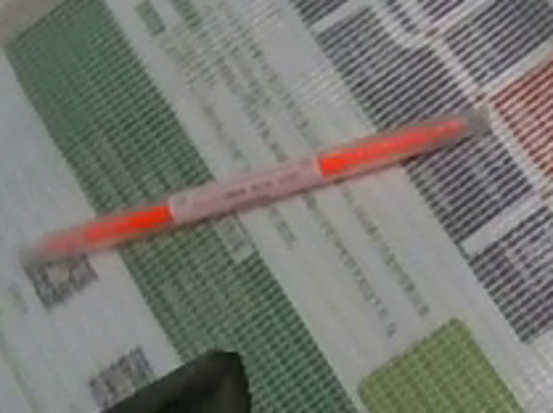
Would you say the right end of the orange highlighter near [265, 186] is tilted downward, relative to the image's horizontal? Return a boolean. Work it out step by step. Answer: Ends: right [485, 121]; left [26, 257]
Result: false
